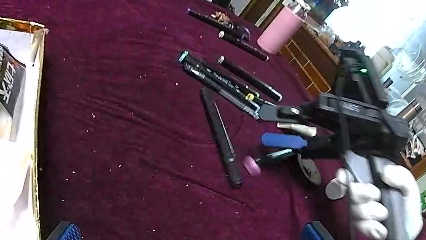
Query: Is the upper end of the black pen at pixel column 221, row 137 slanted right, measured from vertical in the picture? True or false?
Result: false
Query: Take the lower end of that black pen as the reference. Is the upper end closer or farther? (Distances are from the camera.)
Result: farther
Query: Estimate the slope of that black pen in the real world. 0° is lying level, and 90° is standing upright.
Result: 0°
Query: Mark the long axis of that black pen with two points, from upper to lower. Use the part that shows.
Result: column 203, row 87 and column 237, row 188
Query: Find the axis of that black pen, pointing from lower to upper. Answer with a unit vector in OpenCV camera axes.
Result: (-0.25, -0.76, 0.60)
